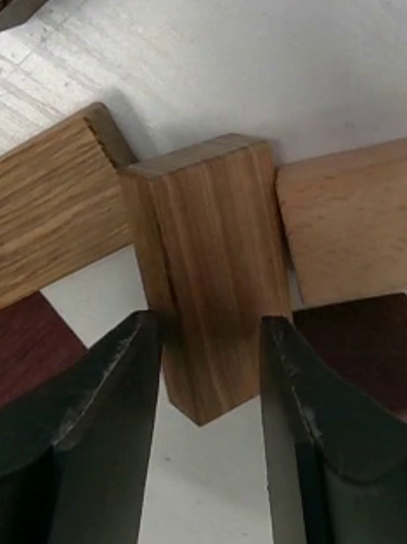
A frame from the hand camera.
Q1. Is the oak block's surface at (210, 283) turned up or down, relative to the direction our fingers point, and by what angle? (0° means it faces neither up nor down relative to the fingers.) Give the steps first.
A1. Normal (right, down, forward): [0.39, 0.34, -0.86]
Fingers: [0.03, -0.79, 0.61]
Result: 31 degrees up.

